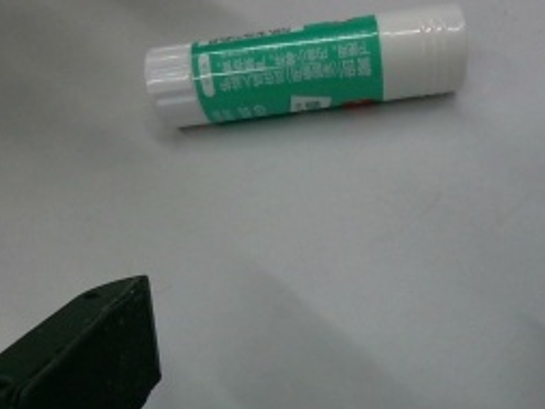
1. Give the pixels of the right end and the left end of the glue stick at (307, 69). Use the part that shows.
(466, 43) and (149, 96)
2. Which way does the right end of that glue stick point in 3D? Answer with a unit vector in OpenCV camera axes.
[0.97, -0.15, -0.18]
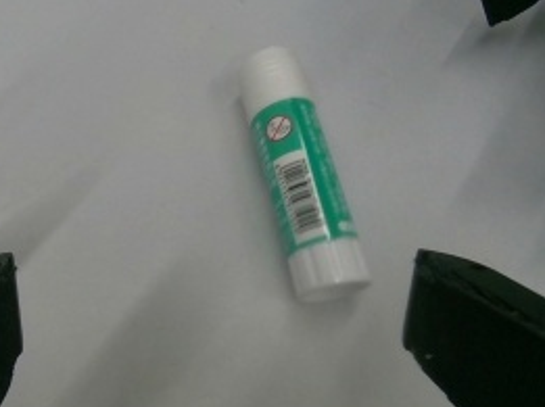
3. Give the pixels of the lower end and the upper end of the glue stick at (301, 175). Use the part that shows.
(338, 297) and (262, 50)
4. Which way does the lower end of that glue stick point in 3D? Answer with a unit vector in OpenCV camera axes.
[0.25, 0.90, -0.37]
